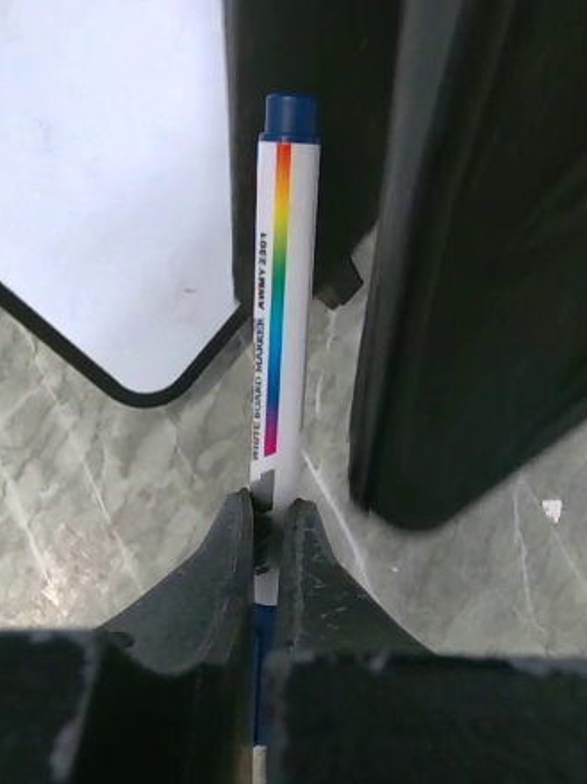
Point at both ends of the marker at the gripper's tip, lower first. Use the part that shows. (273, 527) and (290, 94)
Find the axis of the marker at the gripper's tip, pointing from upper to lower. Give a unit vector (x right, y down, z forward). x=-0.04, y=0.95, z=0.30
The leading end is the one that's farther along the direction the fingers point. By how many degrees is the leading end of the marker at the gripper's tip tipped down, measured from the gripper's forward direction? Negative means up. -60
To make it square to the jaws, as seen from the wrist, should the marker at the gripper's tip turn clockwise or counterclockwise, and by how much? turn it counterclockwise by 3 degrees
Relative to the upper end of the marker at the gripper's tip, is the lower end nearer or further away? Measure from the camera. further away
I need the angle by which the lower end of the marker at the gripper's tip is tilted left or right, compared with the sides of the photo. left by 2 degrees
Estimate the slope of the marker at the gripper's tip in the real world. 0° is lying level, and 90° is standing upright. 30 degrees
